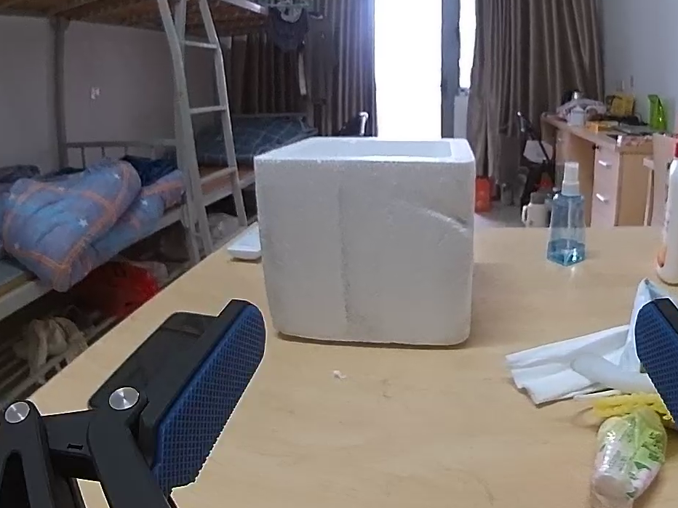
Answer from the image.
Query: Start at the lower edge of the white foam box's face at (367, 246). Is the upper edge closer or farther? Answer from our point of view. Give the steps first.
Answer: Normal (right, down, forward): x=-0.22, y=0.36, z=-0.91
Result: Closer.
